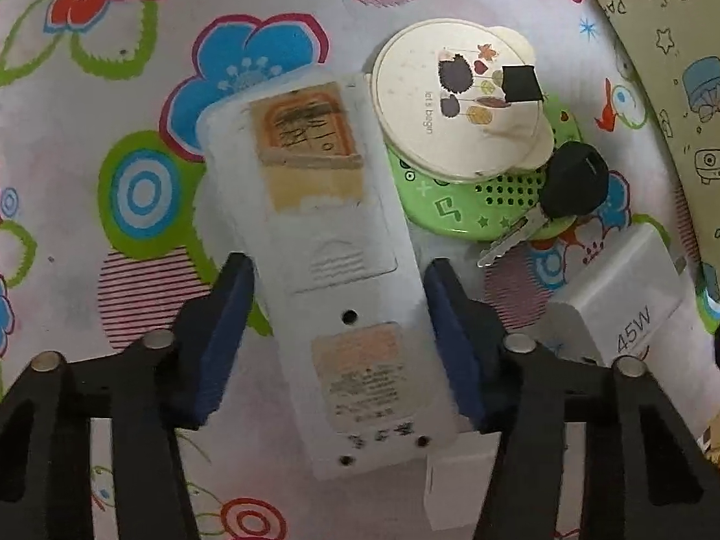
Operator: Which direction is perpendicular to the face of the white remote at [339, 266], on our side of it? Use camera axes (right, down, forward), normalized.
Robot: x=0.02, y=-0.08, z=-1.00
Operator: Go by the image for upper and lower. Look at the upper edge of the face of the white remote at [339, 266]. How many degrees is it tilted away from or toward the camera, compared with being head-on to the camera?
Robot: 5° away from the camera
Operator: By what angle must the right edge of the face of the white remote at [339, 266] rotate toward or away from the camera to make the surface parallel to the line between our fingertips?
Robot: Turn it 3° away from the camera
